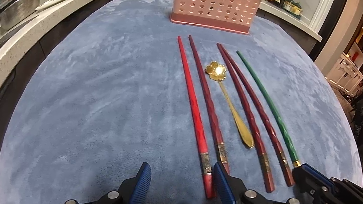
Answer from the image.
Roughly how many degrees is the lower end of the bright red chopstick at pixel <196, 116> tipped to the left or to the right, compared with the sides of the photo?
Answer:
right by 11 deg
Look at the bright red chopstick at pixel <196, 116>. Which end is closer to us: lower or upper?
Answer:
lower
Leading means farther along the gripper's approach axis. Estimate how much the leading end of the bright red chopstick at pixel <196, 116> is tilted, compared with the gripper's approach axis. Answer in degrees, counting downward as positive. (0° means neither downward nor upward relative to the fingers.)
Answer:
-45
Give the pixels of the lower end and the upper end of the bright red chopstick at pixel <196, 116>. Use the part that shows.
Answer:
<211, 197> and <178, 36>
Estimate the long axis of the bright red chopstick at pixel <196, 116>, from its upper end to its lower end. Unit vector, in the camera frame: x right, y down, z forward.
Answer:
[0.12, 0.78, -0.61]
